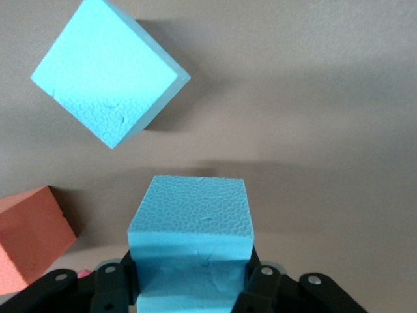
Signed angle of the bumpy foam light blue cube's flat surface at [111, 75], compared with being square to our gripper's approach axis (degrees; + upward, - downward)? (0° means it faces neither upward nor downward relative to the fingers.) -14
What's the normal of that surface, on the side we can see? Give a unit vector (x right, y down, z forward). [-0.05, 0.31, -0.95]
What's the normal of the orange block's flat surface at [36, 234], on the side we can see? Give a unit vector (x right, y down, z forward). [0.93, -0.33, -0.12]
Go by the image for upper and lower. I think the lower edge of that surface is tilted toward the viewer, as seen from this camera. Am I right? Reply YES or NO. YES
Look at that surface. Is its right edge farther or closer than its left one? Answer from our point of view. farther
